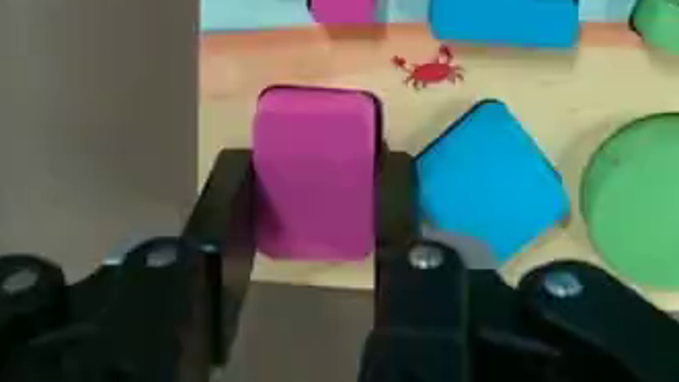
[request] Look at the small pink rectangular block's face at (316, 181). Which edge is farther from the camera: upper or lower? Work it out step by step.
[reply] Normal (right, down, forward): (-0.01, 0.46, -0.89)
Result: the lower edge
